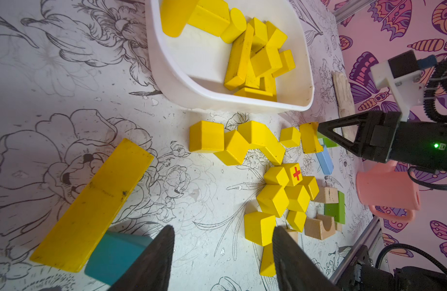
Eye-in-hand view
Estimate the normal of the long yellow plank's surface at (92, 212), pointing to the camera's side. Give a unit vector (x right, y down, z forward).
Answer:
[0.54, -0.16, -0.82]
